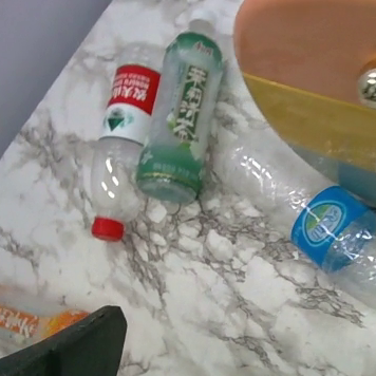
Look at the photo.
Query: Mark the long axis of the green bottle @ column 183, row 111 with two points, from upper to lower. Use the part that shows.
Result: column 202, row 13 and column 165, row 200
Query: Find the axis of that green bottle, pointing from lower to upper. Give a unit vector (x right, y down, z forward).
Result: x=0.18, y=-0.91, z=0.37
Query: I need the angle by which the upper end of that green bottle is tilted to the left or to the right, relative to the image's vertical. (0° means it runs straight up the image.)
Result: 11° to the right
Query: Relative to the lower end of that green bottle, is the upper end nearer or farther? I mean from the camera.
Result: Farther
